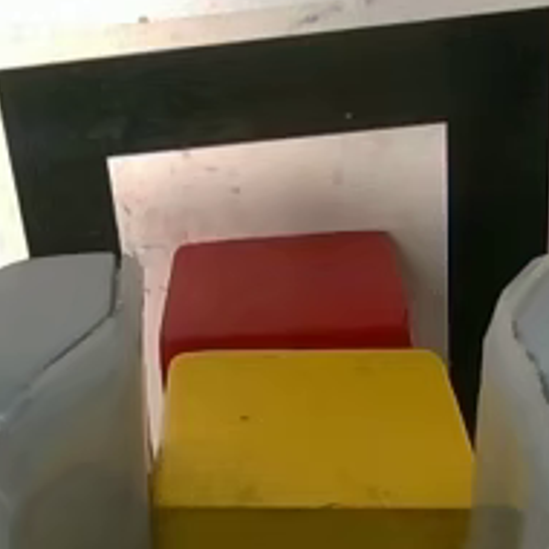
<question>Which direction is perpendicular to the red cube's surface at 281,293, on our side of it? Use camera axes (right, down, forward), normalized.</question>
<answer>(-0.07, -0.91, -0.41)</answer>
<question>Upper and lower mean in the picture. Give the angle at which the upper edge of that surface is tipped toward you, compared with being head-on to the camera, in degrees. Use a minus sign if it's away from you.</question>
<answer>-65</answer>
